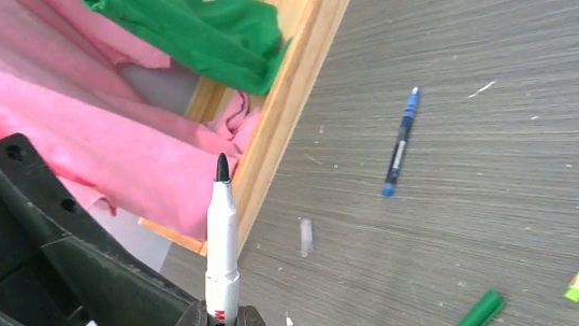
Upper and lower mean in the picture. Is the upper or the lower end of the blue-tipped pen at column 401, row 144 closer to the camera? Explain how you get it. Ends: upper column 417, row 87; lower column 386, row 196
Axis, lower to upper (right, down, forward): [0.28, -0.89, 0.37]
Result: The lower end
